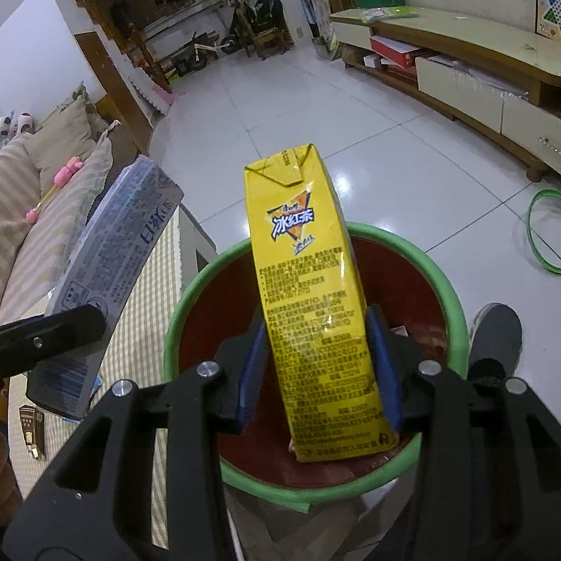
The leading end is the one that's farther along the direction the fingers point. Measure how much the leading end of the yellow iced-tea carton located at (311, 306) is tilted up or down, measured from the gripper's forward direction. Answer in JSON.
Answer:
{"direction": "up", "degrees": 55}
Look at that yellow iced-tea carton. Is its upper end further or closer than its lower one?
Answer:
further
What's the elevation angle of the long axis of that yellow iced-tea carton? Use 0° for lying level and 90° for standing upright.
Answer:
21°
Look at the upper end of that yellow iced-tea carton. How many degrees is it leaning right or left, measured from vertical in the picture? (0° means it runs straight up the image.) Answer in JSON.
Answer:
{"direction": "left", "degrees": 12}
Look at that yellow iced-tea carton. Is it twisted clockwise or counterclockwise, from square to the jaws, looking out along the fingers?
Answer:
counterclockwise
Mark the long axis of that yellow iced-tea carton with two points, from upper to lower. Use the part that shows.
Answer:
(280, 149) and (345, 460)
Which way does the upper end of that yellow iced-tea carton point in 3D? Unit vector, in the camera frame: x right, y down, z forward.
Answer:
x=-0.17, y=-0.96, z=0.23
